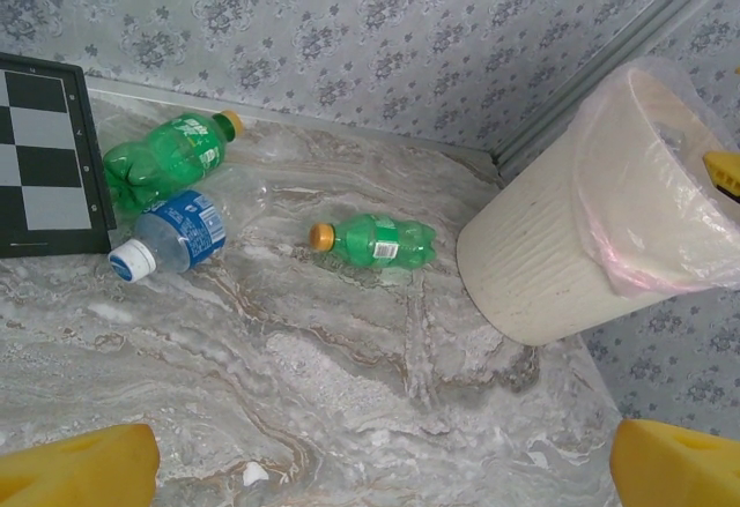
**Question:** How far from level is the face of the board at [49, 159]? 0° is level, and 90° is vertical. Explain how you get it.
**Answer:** Normal (right, down, forward): (0.53, -0.50, -0.69)
Up: (0.52, -0.50, -0.69)
Result: 0°.

